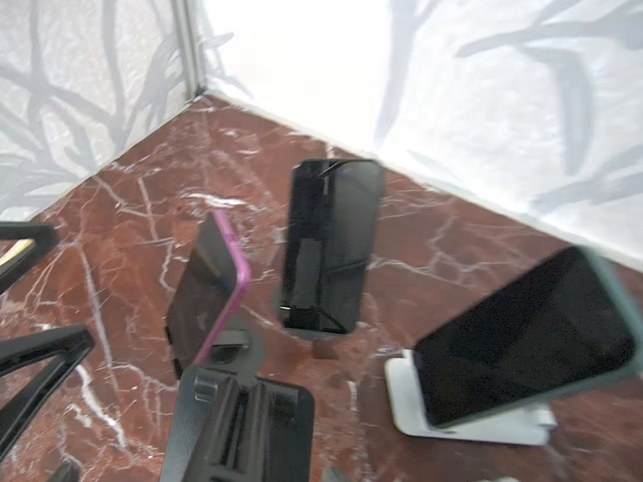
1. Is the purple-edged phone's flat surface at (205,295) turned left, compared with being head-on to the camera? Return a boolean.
True
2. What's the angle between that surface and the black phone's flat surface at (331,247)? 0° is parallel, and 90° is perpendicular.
52°
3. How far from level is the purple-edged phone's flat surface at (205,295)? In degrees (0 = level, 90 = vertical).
61°
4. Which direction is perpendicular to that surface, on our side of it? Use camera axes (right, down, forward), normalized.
(-0.70, -0.04, -0.71)
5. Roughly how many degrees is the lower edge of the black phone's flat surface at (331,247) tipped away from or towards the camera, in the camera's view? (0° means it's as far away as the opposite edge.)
16° away
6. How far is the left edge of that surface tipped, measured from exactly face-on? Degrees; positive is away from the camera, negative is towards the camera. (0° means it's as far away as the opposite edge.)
-6
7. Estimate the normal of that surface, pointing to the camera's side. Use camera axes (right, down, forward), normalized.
(0.08, 0.25, -0.96)
